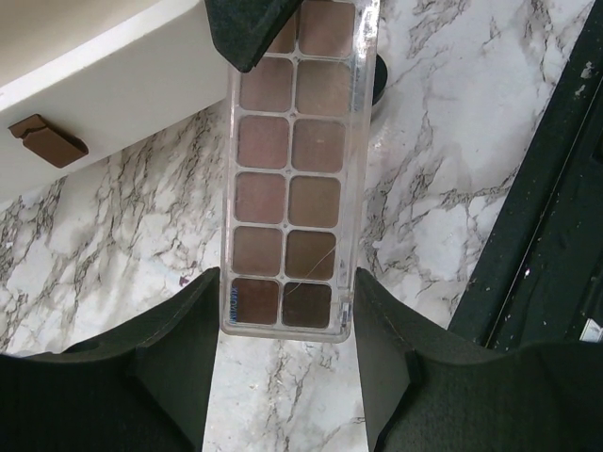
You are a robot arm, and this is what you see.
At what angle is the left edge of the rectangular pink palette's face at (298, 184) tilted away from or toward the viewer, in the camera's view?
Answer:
away from the viewer by 3 deg
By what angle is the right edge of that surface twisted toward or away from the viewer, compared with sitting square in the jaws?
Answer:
toward the viewer by 2 deg
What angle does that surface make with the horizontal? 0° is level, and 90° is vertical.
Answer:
17 deg
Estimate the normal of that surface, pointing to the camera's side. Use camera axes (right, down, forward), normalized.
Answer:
[-0.04, 0.07, -1.00]
